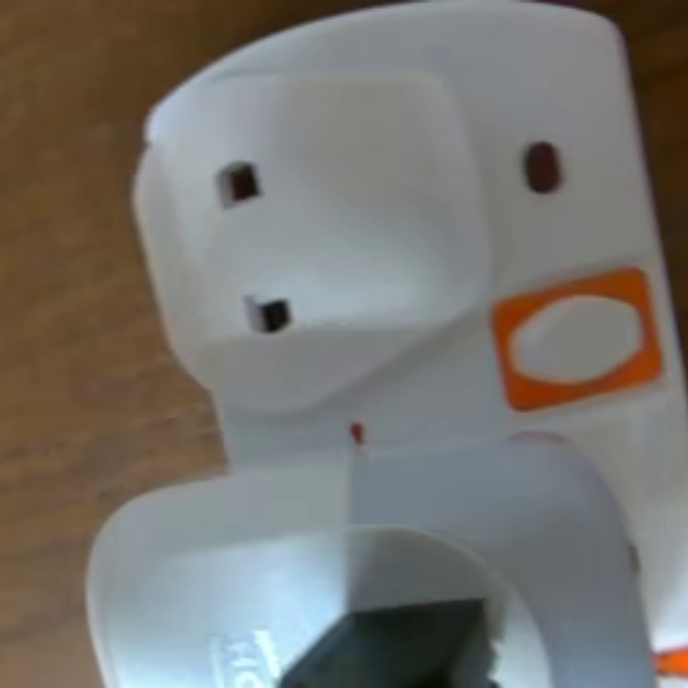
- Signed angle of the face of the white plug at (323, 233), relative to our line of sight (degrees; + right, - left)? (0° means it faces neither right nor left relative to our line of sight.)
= -12
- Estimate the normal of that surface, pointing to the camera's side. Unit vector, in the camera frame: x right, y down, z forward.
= x=-0.18, y=0.02, z=-0.98
